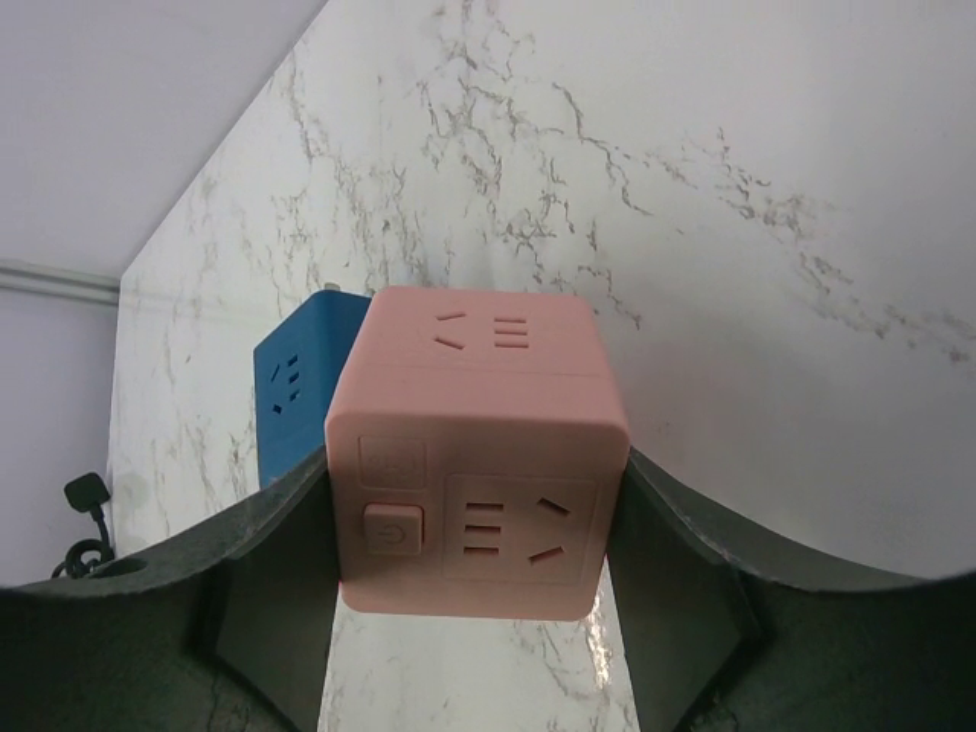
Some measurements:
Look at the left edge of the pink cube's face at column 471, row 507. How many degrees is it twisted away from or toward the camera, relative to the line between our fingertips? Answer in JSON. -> {"direction": "away", "degrees": 2}
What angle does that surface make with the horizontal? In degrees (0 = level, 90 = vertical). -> 54°
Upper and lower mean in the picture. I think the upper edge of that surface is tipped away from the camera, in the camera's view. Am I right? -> No
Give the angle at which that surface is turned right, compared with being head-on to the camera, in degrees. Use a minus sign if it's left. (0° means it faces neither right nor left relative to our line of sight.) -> -4
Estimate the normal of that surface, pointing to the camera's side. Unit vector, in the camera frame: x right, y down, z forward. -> [-0.03, 0.41, -0.91]
